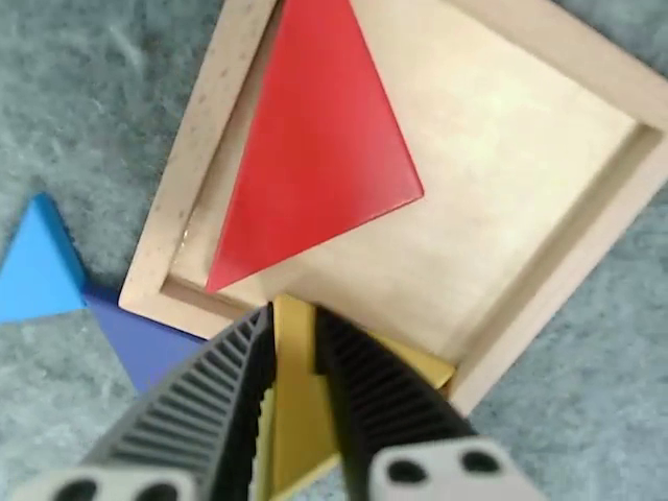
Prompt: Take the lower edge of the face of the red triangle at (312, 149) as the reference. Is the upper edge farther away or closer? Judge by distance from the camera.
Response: Closer.

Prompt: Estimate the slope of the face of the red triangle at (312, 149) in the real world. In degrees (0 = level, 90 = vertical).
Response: 2 deg.

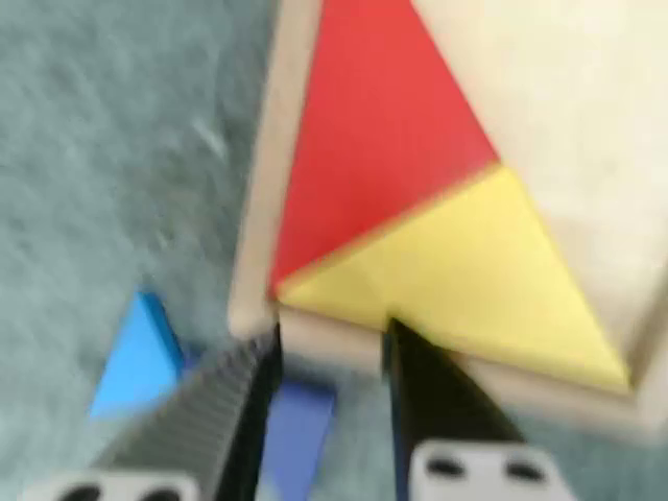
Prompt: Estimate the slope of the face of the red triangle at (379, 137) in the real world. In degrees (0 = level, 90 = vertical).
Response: 0 deg.

